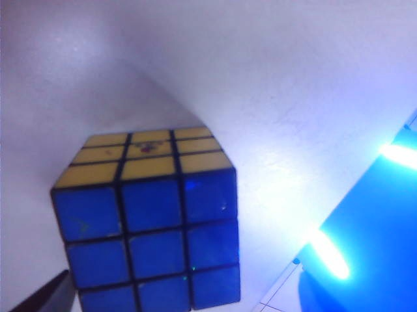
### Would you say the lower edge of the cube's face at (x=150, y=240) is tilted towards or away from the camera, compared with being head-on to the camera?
away

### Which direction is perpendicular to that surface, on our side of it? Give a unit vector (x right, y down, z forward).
[0.17, 0.33, -0.93]

